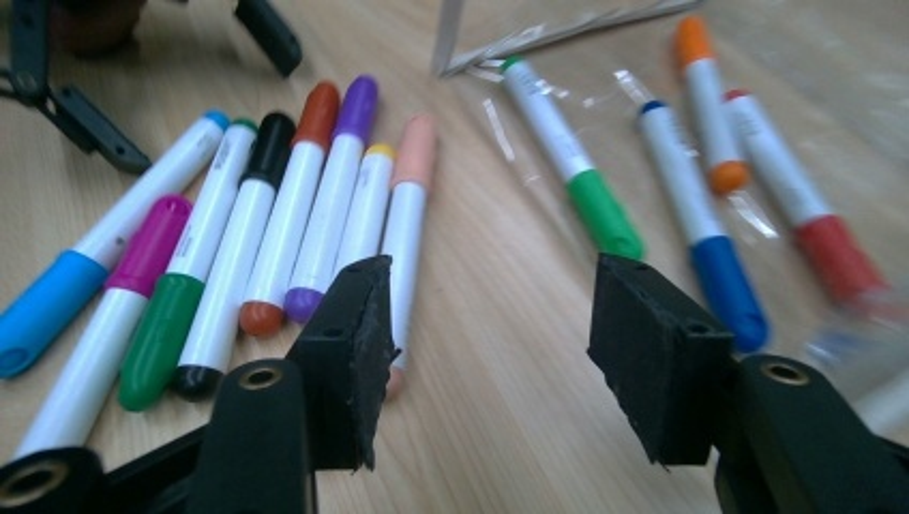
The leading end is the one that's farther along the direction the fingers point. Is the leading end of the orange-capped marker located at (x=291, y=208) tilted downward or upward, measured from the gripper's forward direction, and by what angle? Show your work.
Ends: upper (x=329, y=82); lower (x=254, y=335)
Axis, lower to upper (right, down, forward): x=0.05, y=-0.85, z=0.52
Fingers: x=-0.01, y=-0.31, z=0.95
Result: upward by 40°

